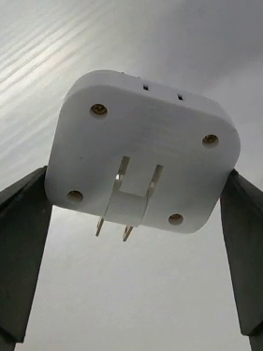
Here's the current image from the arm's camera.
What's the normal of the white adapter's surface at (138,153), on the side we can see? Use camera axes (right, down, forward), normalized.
[0.00, 0.58, -0.82]

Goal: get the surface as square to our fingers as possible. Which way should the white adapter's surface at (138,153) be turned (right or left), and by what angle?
turn it left by 3°

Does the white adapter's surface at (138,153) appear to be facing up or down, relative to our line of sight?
down

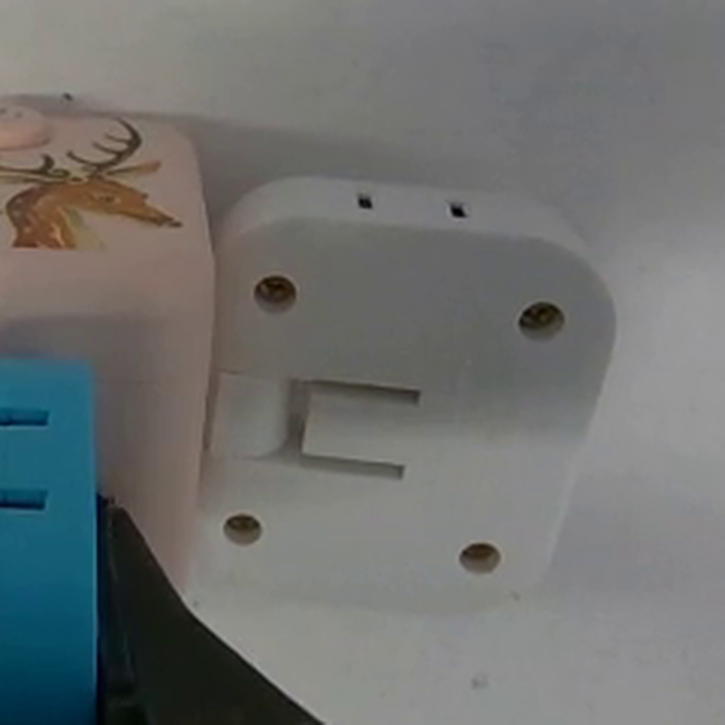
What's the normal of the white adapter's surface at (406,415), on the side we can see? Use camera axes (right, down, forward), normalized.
[0.05, 0.44, -0.89]

